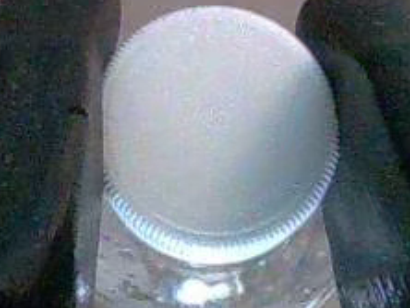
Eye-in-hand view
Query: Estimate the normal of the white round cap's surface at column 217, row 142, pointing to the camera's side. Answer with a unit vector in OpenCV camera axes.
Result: x=0.03, y=0.04, z=-1.00
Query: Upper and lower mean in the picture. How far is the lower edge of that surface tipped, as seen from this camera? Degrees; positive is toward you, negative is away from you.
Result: -1
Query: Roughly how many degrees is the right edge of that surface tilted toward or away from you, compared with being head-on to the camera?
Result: 3 degrees away from me
